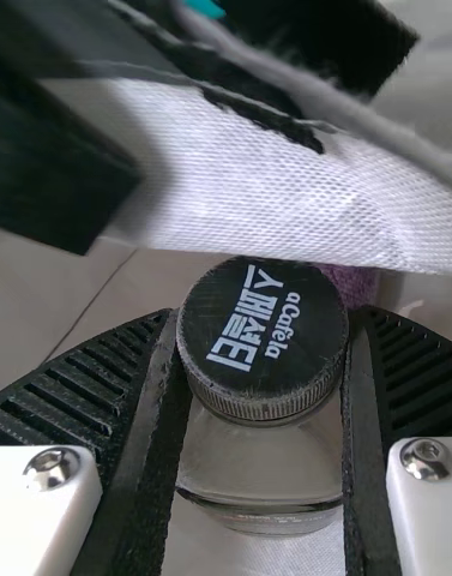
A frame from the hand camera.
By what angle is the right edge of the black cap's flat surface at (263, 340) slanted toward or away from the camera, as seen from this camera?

toward by 2°

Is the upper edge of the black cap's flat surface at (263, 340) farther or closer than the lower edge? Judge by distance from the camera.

farther

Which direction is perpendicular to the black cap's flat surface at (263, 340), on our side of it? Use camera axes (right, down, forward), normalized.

x=-0.10, y=-0.50, z=-0.86

